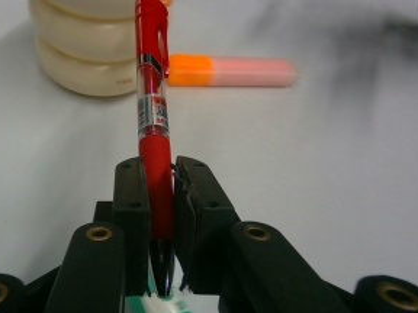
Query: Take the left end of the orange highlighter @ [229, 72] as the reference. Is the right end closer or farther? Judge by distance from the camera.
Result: farther
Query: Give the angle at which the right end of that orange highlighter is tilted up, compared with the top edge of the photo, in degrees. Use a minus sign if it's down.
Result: -2
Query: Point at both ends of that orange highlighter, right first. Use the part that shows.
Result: [297, 74] and [168, 70]
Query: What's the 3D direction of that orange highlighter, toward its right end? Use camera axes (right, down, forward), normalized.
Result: (0.92, -0.01, 0.40)
